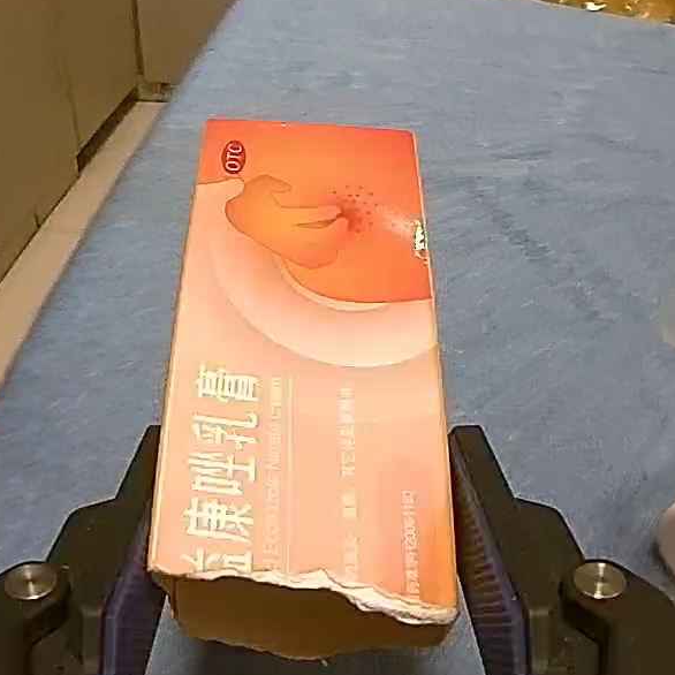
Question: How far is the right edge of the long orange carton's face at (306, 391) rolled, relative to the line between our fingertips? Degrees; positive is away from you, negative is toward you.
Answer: 6

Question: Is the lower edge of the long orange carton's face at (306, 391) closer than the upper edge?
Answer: yep

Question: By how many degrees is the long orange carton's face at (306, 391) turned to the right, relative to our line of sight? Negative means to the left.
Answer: 8

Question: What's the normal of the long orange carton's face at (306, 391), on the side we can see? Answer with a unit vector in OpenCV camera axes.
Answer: [0.15, -0.55, -0.82]

